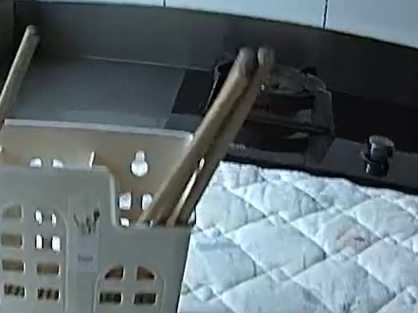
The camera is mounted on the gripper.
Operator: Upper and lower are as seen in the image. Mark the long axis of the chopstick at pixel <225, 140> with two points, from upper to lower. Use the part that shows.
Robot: <275, 52> and <172, 228>
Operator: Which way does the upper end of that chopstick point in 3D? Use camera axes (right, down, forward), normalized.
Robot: (0.34, -0.57, -0.75)
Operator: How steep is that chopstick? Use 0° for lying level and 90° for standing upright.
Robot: 58°
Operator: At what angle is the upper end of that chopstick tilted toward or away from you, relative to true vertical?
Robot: 28° toward
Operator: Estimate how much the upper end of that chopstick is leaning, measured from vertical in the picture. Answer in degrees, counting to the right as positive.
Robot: 30
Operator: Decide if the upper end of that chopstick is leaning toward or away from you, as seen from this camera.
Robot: toward
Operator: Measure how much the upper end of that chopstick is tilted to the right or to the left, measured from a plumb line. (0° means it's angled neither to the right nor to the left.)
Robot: 18° right
